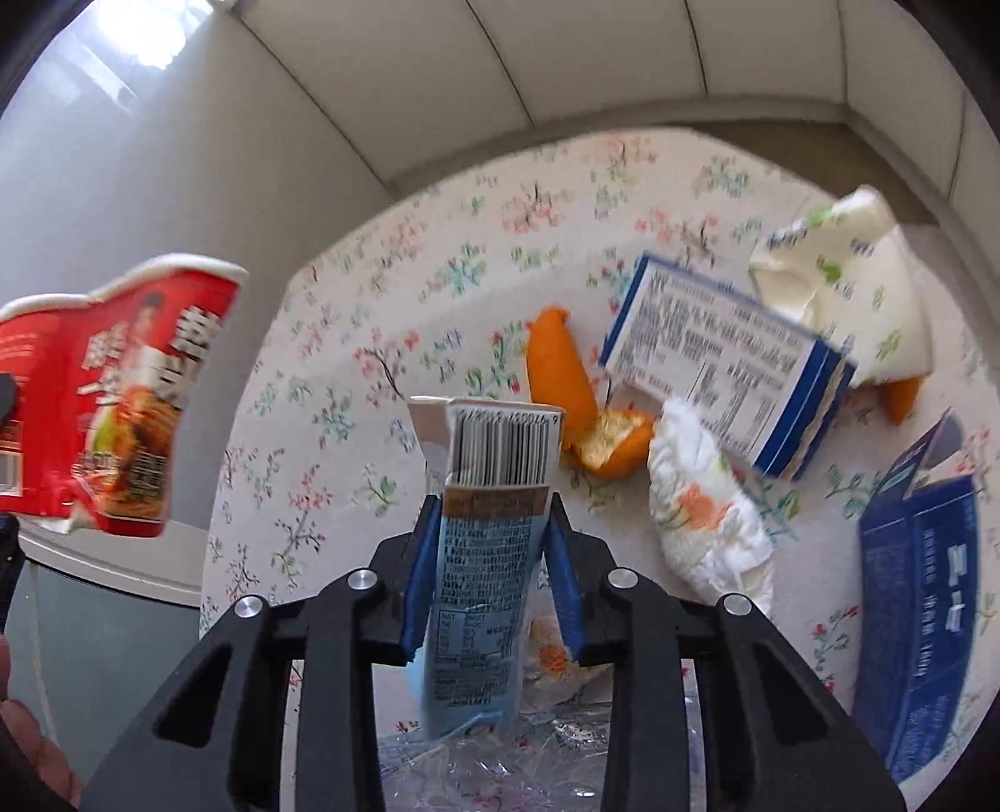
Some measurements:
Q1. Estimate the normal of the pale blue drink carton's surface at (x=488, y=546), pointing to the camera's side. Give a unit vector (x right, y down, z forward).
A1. x=0.30, y=0.08, z=-0.95

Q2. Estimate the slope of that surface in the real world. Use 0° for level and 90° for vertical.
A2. 50°.

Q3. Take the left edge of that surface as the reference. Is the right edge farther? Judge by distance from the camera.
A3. Yes.

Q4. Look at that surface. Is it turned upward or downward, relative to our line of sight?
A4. Downward.

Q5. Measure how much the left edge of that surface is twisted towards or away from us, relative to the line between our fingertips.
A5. Towards us by 16°.

